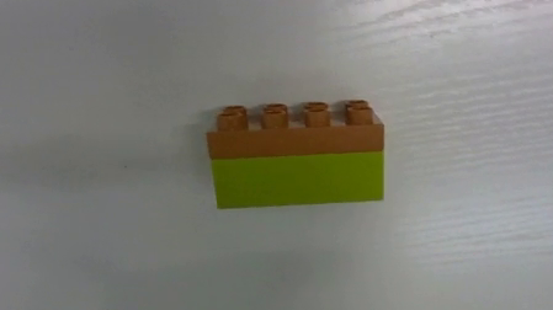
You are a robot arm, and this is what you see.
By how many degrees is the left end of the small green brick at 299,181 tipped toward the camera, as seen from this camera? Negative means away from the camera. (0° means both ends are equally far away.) -1
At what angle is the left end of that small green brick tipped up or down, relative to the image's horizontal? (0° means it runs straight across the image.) 3 deg down
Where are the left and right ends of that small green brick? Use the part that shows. 213,186 and 383,176
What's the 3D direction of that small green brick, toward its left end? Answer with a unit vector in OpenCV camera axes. x=-1.00, y=0.07, z=0.05
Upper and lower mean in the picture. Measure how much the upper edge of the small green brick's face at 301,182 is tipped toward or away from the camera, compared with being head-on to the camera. 18 deg toward the camera
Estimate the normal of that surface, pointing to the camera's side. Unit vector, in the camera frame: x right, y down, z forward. x=-0.03, y=0.26, z=-0.97
